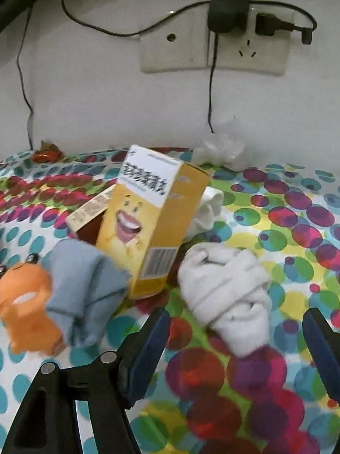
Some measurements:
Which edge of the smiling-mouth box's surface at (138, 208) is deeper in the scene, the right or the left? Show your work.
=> Normal (right, down, forward): (-0.65, -0.06, -0.76)
Result: The left edge
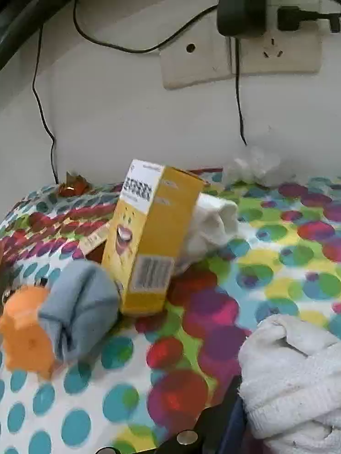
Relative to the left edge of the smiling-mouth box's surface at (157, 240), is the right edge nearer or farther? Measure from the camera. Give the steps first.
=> Normal (right, down, forward): (0.45, 0.27, -0.85)
Result: Farther
